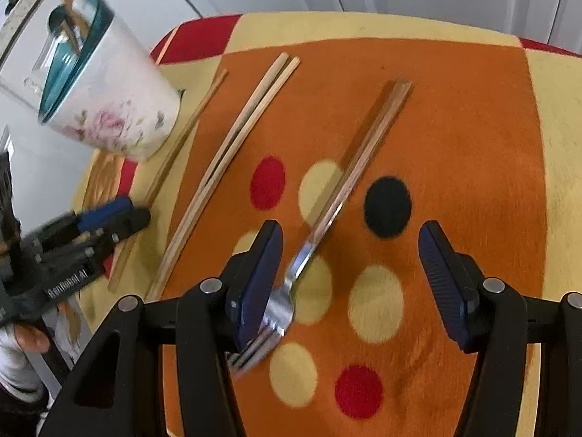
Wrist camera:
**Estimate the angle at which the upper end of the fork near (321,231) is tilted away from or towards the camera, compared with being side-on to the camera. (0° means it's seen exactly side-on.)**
4° towards the camera

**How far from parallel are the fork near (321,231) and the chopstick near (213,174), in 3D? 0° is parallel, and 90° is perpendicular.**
1°

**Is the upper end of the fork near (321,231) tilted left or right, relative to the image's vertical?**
Right

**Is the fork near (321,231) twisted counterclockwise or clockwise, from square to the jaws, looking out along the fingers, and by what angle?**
31° clockwise

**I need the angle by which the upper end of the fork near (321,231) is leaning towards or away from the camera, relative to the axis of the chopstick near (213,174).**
1° towards the camera

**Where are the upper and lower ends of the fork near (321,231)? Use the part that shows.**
(402,78) and (238,380)

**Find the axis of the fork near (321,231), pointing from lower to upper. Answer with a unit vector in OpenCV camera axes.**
(0.48, -0.87, -0.06)

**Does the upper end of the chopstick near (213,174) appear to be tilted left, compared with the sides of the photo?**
No

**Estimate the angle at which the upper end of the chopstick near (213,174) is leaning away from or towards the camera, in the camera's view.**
4° towards the camera

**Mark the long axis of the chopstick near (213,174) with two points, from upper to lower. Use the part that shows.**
(291,53) and (151,301)

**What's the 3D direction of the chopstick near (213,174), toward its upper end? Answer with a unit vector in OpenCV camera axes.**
(0.49, -0.87, -0.04)

